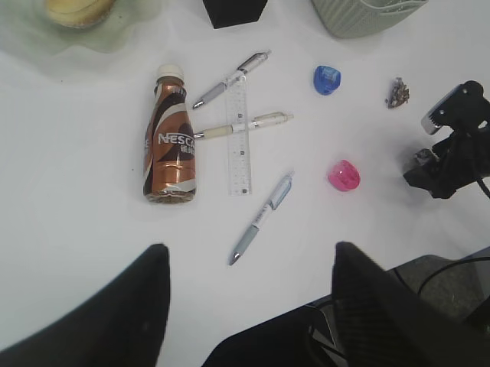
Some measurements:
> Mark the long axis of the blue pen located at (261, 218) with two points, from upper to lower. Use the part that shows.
(294, 172) and (228, 264)
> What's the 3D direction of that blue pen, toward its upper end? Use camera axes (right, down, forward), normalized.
(0.57, -0.74, 0.36)
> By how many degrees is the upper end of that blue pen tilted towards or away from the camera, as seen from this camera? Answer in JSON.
{"direction": "away", "degrees": 19}
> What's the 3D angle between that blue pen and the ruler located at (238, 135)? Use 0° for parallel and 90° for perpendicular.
41°
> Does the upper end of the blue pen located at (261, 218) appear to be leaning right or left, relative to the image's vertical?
right
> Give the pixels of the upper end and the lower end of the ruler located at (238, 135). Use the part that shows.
(235, 72) and (241, 195)
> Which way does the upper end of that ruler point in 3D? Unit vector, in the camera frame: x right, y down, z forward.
(-0.05, -0.99, 0.16)
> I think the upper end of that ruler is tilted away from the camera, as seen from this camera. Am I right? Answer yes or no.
yes
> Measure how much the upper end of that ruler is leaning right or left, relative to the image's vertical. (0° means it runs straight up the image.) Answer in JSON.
{"direction": "left", "degrees": 3}
